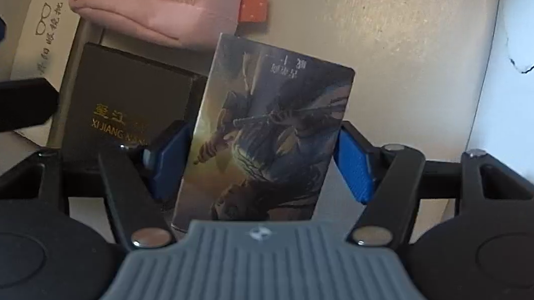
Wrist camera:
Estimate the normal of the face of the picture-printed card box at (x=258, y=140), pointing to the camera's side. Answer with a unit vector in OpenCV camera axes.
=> [-0.01, 0.03, -1.00]
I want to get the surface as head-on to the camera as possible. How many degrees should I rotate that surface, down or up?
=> 0°
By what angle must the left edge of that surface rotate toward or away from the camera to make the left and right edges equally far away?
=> turn it toward the camera by 2°
